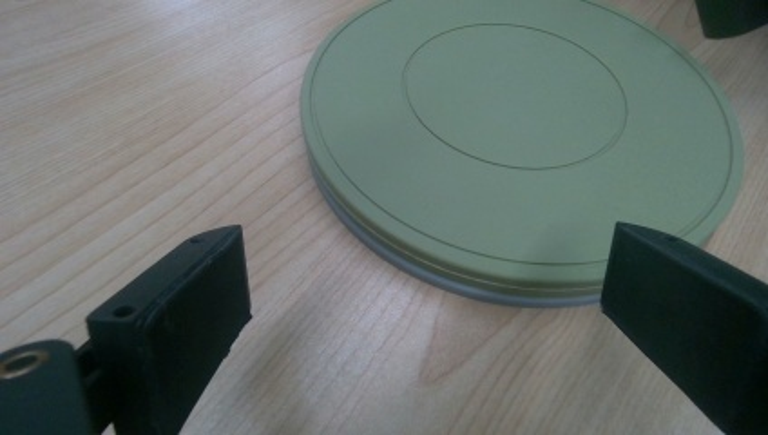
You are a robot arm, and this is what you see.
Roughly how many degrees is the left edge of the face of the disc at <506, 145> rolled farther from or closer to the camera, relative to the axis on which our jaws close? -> 0°
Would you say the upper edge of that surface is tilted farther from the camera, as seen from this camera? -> yes
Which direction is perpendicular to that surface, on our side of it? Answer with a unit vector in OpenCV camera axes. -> x=0.00, y=-0.50, z=-0.86
